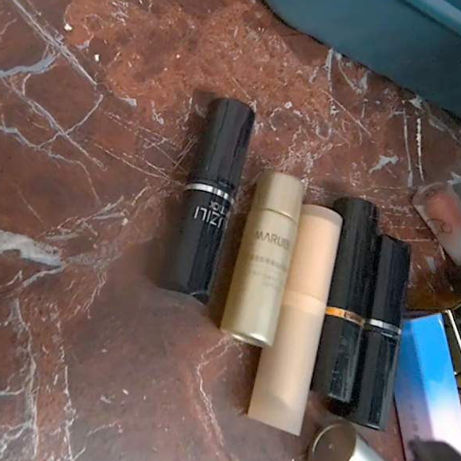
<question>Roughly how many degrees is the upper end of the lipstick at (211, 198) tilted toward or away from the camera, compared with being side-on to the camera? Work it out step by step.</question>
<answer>Ends: upper (235, 100); lower (186, 296)
Axis, lower to upper (right, down, forward): x=0.24, y=-0.93, z=0.30
Result: 20° away.</answer>
